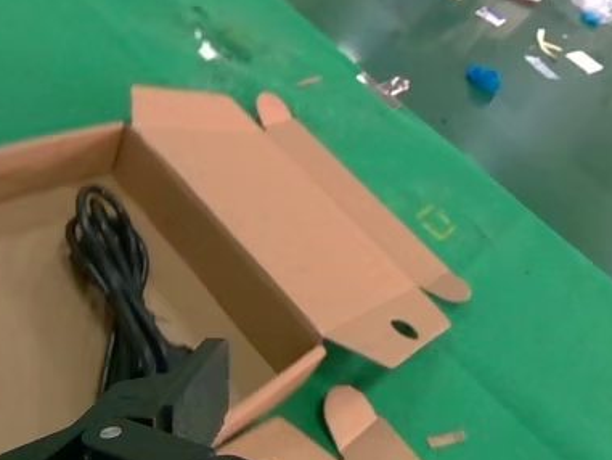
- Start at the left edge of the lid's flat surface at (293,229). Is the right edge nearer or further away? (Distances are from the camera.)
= Further away
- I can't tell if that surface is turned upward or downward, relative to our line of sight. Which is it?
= Upward
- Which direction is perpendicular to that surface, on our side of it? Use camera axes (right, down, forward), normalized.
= x=0.53, y=-0.72, z=-0.44
